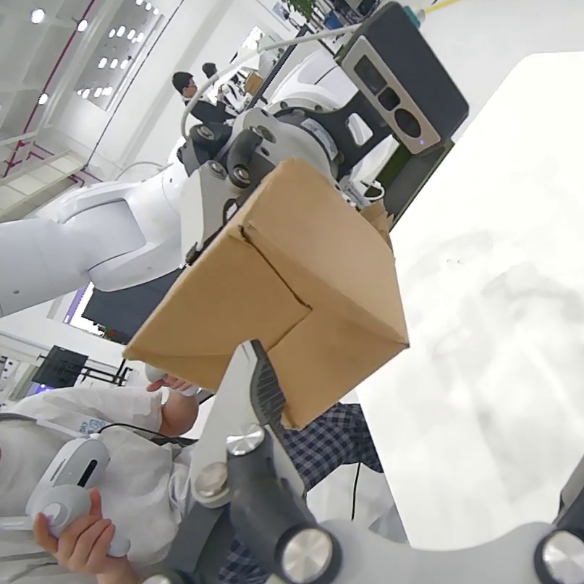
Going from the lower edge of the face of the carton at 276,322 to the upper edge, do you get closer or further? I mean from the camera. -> closer
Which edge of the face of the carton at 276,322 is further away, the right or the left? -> the left edge
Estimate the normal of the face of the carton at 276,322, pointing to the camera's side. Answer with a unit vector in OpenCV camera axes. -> [-0.17, 0.56, -0.81]
